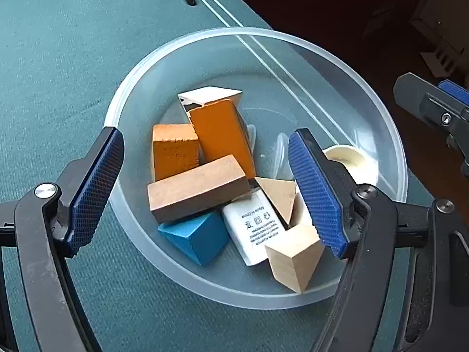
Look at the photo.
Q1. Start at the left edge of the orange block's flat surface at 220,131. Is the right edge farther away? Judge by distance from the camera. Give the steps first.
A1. Normal (right, down, forward): [-0.09, 0.36, -0.93]
Result: no

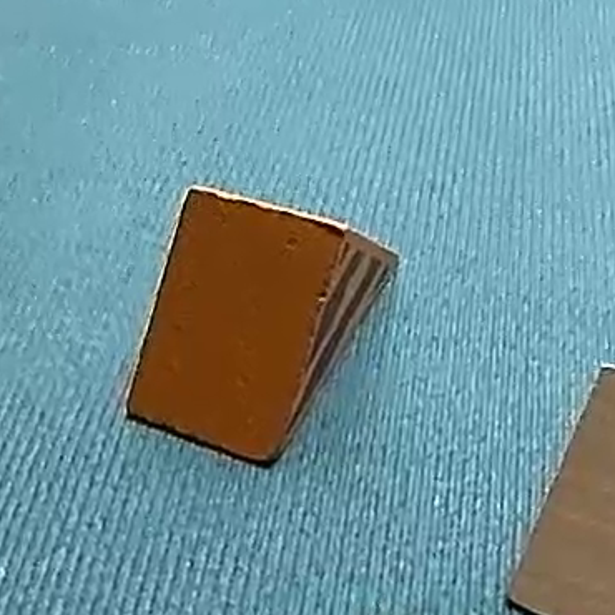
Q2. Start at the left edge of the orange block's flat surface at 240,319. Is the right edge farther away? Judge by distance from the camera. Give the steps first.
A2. Normal (right, down, forward): [-0.27, -0.08, -0.96]
Result: no

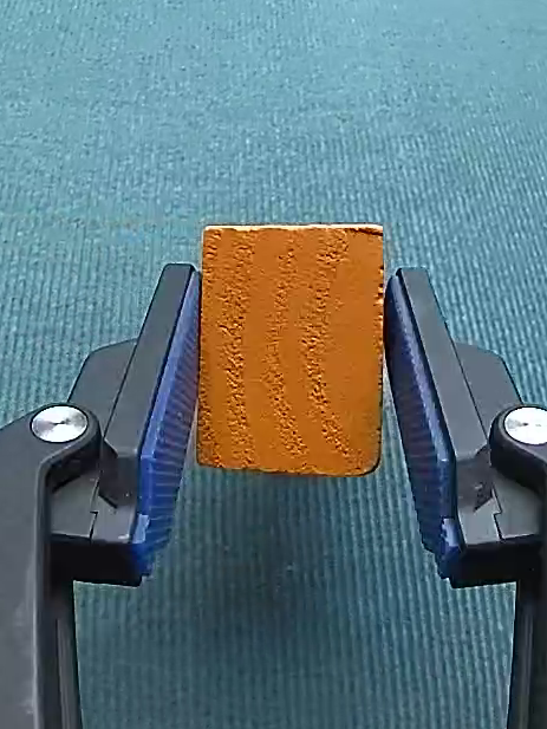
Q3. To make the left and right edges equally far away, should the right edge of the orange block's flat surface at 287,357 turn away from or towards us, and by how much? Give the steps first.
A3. Normal (right, down, forward): [-0.10, 0.12, -0.99]
Result: turn it away from us by 5°

